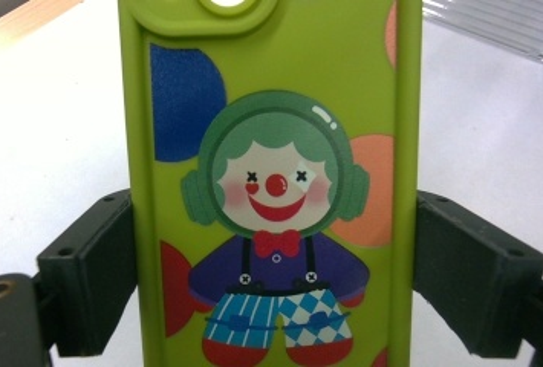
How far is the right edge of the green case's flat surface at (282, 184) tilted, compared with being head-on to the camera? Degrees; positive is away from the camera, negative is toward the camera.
7
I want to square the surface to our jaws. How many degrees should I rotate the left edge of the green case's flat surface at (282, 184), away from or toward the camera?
0 degrees
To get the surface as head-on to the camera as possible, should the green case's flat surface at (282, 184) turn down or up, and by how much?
turn it up by 8 degrees
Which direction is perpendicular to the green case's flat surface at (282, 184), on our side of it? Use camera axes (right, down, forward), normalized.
(0.09, 0.13, -0.99)
